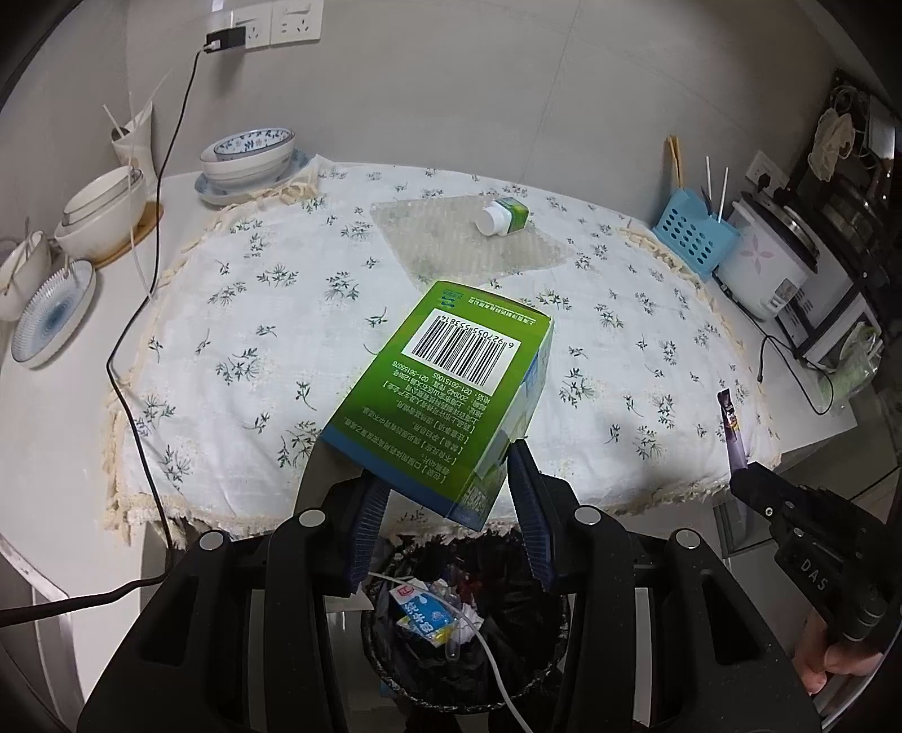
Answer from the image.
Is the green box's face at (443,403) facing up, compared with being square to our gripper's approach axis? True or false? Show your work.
Normal (right, down, forward): x=-0.08, y=-0.46, z=-0.88
Fingers: x=-0.02, y=-0.25, z=0.97
Result: true
